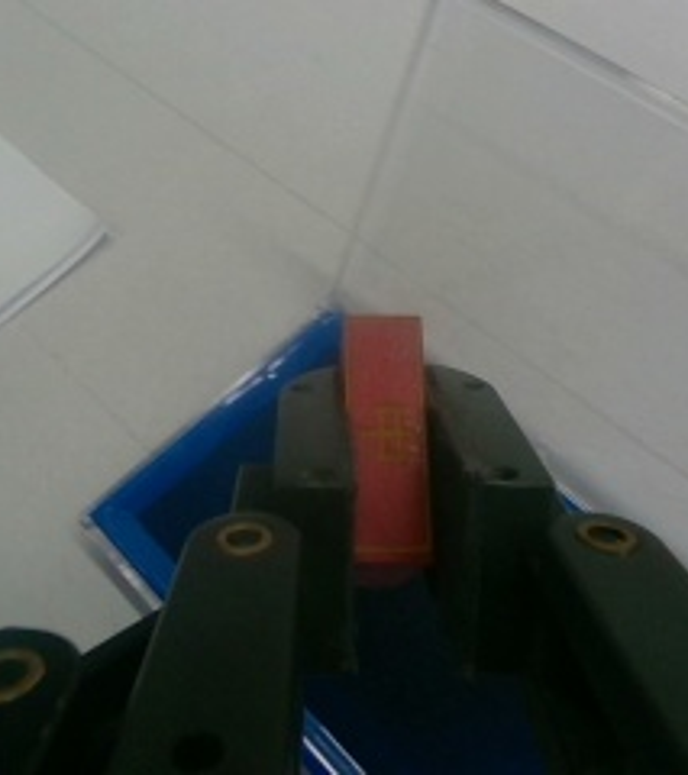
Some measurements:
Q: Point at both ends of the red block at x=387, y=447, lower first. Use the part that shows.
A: x=395, y=585 and x=379, y=313
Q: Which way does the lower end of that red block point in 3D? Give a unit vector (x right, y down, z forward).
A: [0.03, 0.91, -0.41]
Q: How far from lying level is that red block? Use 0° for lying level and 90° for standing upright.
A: 3 degrees
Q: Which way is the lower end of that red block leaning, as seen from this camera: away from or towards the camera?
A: towards
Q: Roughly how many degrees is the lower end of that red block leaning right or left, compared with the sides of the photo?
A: right by 3 degrees
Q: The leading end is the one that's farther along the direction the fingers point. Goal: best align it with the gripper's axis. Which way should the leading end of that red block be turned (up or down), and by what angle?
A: turn it down by 48 degrees
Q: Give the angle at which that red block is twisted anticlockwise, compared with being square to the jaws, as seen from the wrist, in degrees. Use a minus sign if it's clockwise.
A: 1
